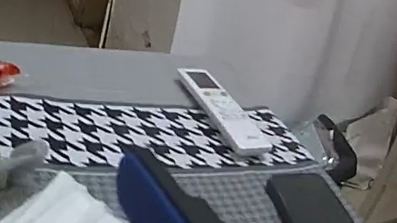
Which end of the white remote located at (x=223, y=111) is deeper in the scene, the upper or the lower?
The upper end.
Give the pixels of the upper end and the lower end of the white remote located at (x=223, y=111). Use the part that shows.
(x=182, y=65) and (x=261, y=158)
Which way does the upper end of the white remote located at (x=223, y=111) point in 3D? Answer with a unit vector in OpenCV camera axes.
(-0.43, -0.51, 0.74)
